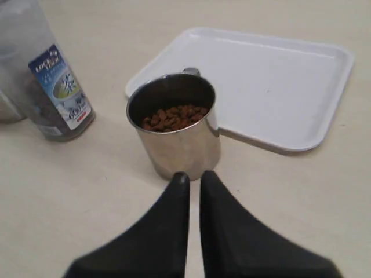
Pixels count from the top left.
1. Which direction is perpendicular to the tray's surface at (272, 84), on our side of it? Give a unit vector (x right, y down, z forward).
x=-0.15, y=-0.67, z=-0.73
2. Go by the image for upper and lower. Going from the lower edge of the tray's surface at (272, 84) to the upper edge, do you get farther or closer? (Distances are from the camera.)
farther
